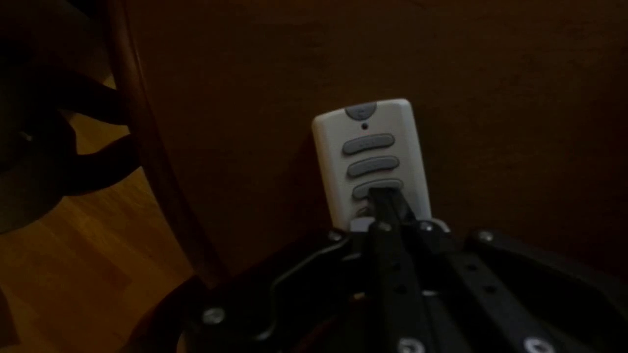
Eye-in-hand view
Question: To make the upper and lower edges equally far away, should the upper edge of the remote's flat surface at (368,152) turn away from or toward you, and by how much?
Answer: turn it 5° toward me

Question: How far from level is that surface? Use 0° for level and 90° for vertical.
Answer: 7°

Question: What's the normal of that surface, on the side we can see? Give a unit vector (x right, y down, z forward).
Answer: (-0.03, -0.02, -1.00)

